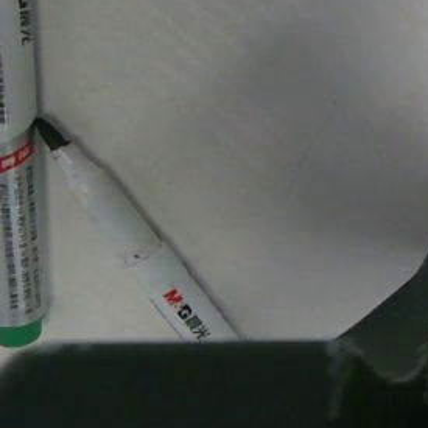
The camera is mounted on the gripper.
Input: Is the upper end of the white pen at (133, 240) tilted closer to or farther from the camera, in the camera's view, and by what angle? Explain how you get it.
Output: Ends: upper (39, 118); lower (220, 351)
Axis, lower to upper (right, down, forward): (-0.53, -0.82, -0.23)
Result: 12 degrees closer
